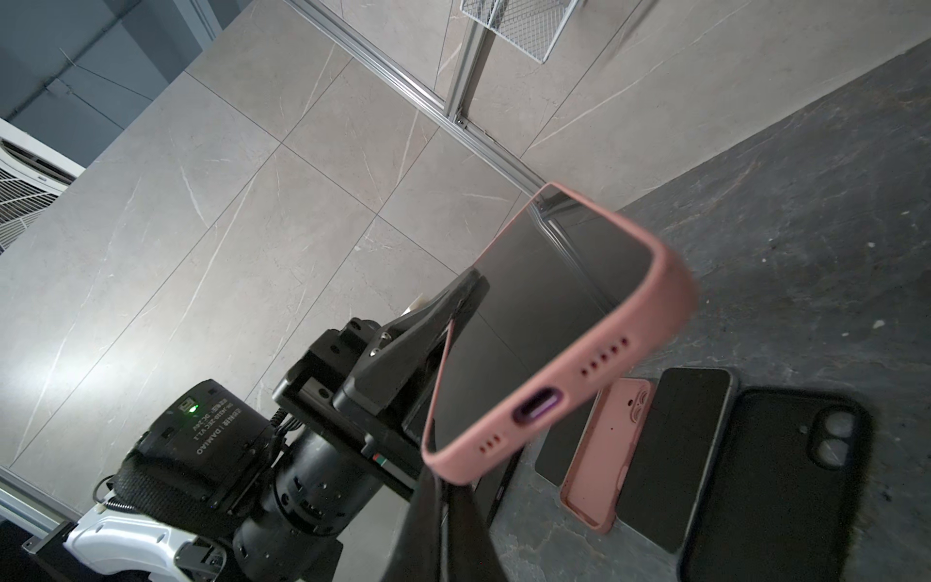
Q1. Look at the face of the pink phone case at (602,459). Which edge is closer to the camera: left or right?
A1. the right edge

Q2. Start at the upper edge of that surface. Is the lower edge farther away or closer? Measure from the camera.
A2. closer

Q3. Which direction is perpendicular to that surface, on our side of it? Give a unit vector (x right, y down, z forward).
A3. x=-0.82, y=-0.56, z=-0.12

